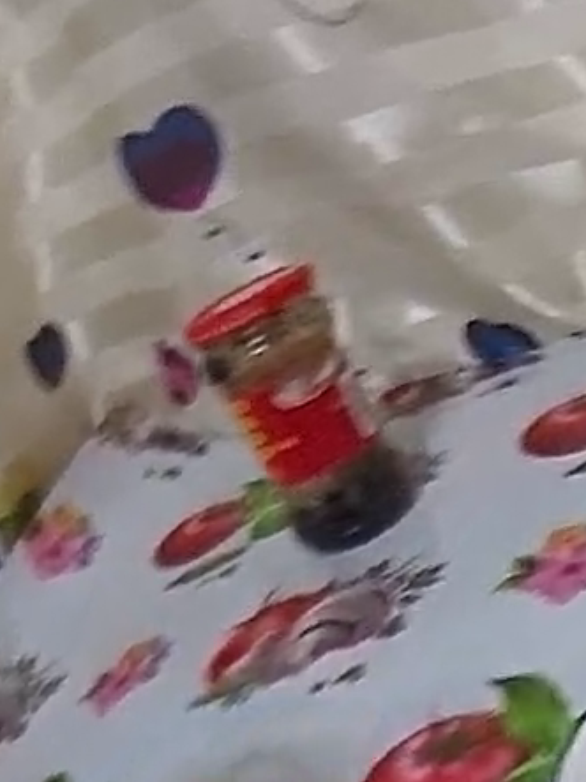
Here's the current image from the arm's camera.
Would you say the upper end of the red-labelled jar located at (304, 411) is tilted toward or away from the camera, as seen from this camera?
toward
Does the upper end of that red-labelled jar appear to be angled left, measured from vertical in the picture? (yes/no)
yes
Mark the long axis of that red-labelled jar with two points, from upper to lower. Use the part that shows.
(242, 282) and (368, 540)
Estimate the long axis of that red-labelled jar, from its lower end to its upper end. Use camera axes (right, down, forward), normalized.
(-0.44, -0.86, -0.25)
